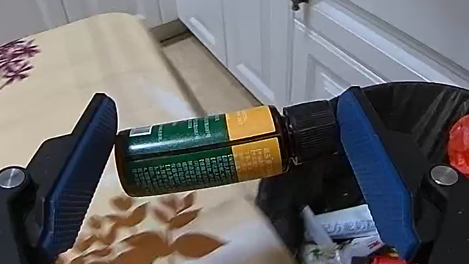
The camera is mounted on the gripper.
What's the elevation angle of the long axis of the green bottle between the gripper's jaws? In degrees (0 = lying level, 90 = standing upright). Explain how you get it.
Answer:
Ends: left column 116, row 169; right column 337, row 122
Axis, right to left (right, down, forward): x=-0.98, y=0.21, z=-0.05
Up: x=-0.07, y=-0.62, z=-0.78
Result: 2 deg
